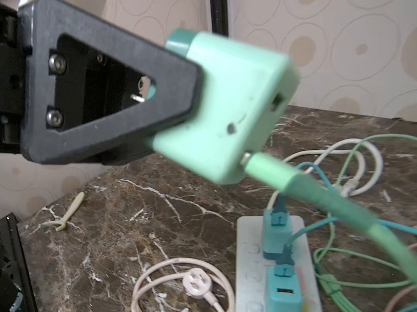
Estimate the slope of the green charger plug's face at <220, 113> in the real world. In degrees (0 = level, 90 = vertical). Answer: 55 degrees
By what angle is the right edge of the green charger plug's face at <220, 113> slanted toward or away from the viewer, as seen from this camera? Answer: 17 degrees toward
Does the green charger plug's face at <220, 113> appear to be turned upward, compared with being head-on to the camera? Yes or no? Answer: yes
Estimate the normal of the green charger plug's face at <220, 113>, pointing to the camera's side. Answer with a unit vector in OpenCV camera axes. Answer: [-0.32, -0.07, -0.94]
